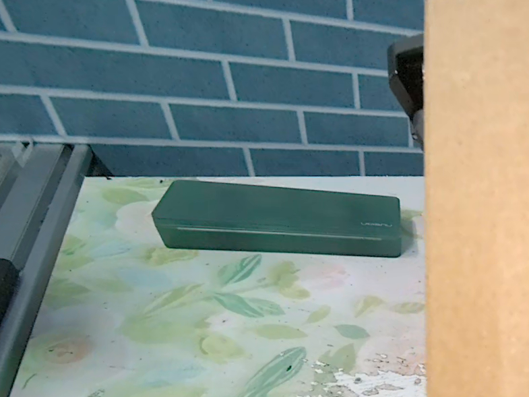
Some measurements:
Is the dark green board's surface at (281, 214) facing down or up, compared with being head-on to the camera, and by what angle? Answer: 58 degrees up
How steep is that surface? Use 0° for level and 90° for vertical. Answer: 4 degrees
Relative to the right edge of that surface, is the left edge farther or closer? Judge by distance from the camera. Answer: farther
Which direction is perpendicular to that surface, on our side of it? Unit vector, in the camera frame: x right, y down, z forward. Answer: (-0.13, -0.85, -0.51)
